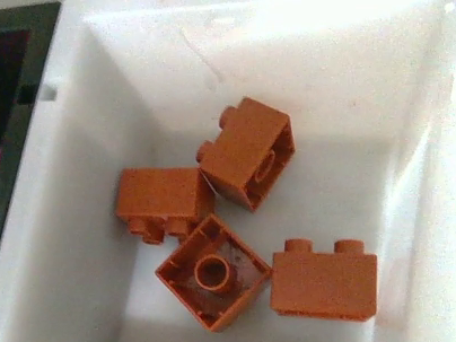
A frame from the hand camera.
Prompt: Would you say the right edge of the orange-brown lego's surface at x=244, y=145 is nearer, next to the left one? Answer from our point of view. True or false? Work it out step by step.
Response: Normal (right, down, forward): [-0.17, -0.34, -0.92]
Result: true

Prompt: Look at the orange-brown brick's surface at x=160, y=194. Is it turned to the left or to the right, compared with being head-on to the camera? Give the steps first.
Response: Normal (right, down, forward): [-0.19, -0.40, -0.89]
Result: to the left

